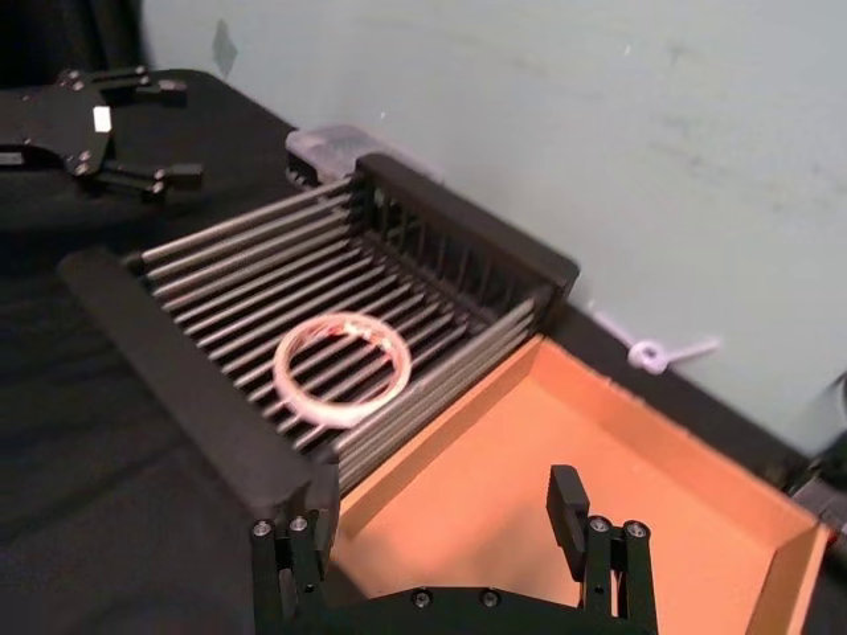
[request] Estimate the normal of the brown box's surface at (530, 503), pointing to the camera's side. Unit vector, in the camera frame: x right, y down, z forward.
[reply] [0.12, -0.74, -0.67]
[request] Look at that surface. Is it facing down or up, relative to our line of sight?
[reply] up
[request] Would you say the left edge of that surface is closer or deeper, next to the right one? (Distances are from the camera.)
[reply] closer
